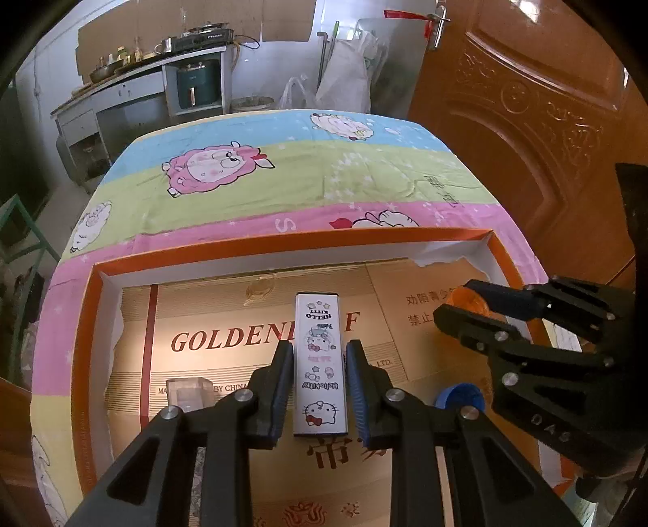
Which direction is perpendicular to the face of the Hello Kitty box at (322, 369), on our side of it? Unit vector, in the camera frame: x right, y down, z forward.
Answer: (0.13, -0.66, -0.74)
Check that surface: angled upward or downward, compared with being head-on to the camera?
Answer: Upward.
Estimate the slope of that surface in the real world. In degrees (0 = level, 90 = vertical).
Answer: 4 deg.
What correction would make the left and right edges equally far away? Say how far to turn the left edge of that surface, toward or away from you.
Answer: Turn it away from me by 7 deg.
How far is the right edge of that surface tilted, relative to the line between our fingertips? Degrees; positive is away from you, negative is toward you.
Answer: 6
